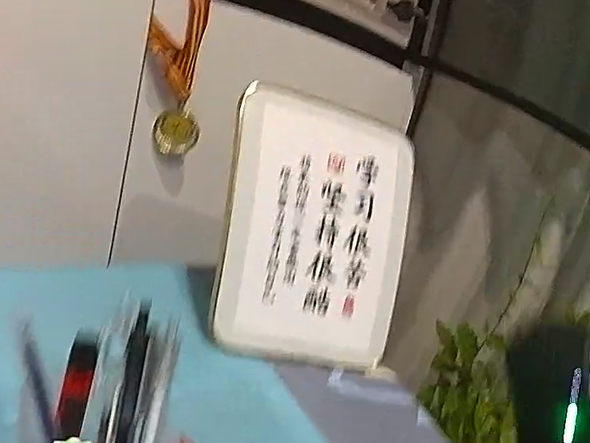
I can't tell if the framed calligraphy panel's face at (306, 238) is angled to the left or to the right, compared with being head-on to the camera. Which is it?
Right
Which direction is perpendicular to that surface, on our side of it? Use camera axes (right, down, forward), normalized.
(0.43, -0.01, -0.90)
